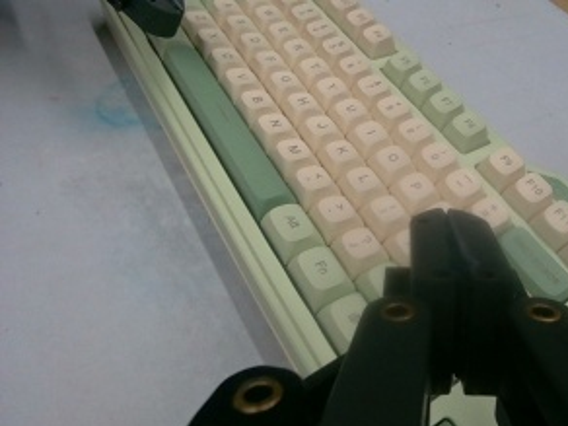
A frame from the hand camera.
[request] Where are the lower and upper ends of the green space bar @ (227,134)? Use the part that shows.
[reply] (275,211) and (172,44)
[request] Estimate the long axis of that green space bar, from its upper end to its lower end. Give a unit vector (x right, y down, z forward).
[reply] (0.42, 0.70, -0.58)
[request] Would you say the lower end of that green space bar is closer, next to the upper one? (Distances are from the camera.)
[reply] yep
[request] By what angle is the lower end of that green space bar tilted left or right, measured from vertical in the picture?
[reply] right by 32°
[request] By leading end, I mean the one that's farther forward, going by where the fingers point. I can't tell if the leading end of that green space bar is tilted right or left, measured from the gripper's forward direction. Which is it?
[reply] left
